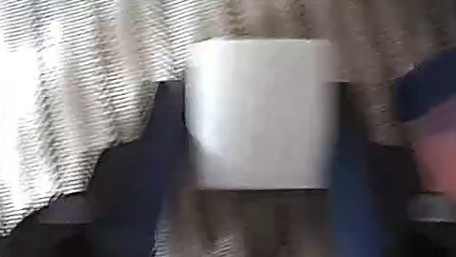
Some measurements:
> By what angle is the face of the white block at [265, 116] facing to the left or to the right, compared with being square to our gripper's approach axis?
right by 1 deg
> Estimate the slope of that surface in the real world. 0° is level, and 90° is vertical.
5 deg
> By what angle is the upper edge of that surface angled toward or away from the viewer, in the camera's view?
away by 3 deg
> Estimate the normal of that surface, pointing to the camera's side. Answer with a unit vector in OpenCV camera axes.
x=-0.02, y=-0.02, z=-1.00
